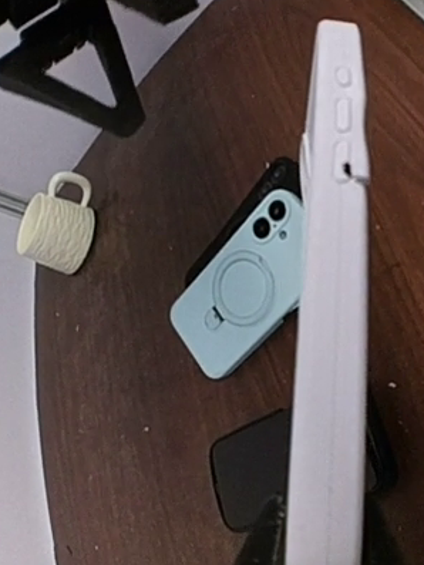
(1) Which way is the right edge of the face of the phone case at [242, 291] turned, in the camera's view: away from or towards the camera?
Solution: Towards
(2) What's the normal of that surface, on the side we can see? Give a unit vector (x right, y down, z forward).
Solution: x=-0.63, y=-0.02, z=-0.77
